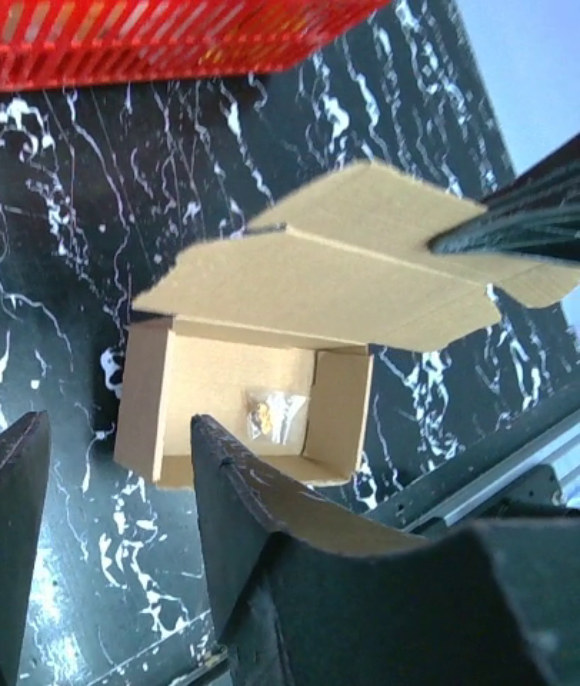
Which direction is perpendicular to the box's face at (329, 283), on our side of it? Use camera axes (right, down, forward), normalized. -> (0.26, 0.89, -0.37)
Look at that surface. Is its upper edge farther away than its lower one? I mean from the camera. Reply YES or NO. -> NO
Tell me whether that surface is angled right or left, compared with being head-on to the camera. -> Right.
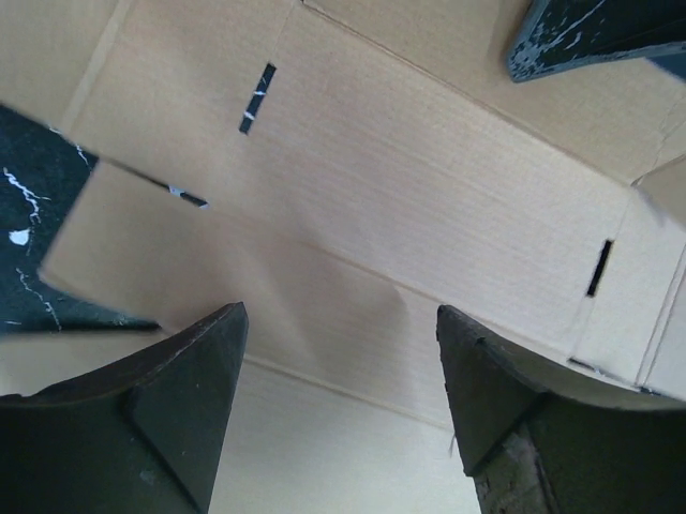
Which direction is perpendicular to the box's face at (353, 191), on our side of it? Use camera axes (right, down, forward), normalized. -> (0.26, 0.00, -0.97)
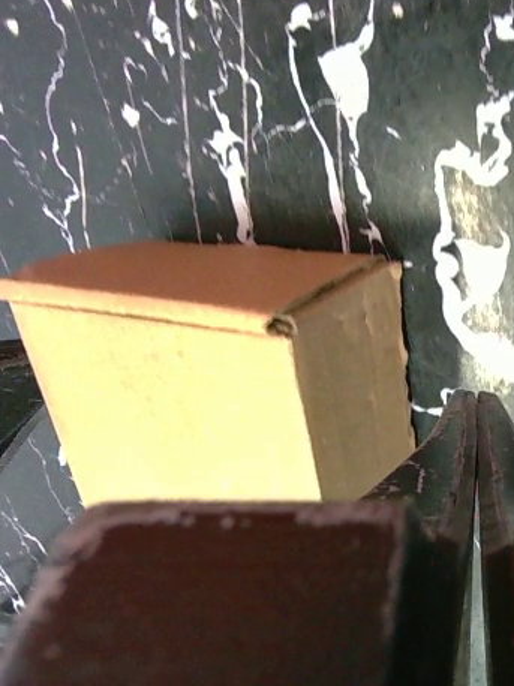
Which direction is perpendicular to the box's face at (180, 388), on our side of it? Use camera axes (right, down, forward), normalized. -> (-0.60, 0.42, -0.68)
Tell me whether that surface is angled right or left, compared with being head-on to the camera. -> Left.
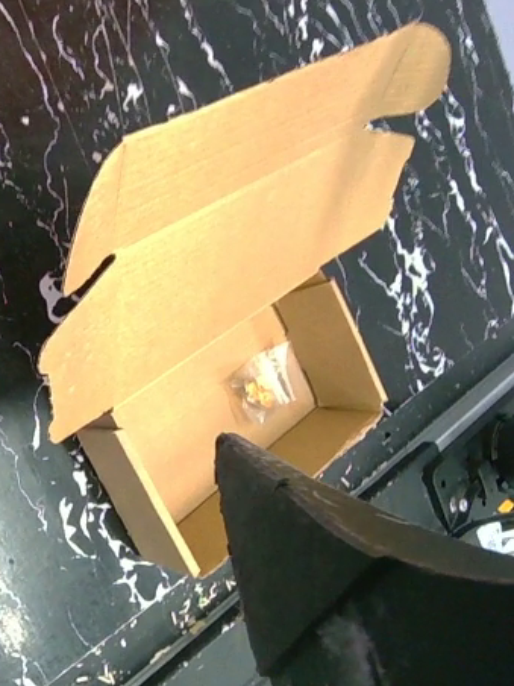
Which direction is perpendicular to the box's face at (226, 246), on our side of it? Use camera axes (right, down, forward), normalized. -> (0.77, 0.53, -0.35)
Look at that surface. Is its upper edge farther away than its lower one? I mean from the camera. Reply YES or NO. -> NO
